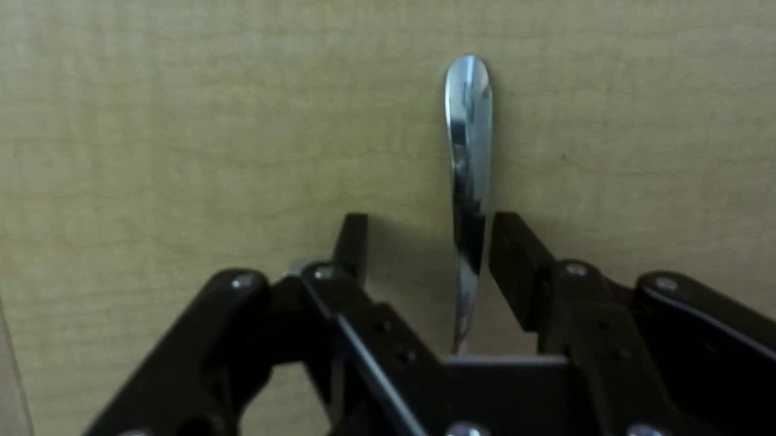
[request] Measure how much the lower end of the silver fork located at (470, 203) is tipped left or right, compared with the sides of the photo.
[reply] 1° left.
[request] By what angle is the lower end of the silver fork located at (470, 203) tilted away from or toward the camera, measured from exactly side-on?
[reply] 22° away from the camera.
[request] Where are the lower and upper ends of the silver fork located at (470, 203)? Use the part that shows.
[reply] (467, 354) and (473, 55)
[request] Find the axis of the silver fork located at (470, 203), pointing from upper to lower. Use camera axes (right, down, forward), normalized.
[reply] (0.03, 0.93, 0.37)
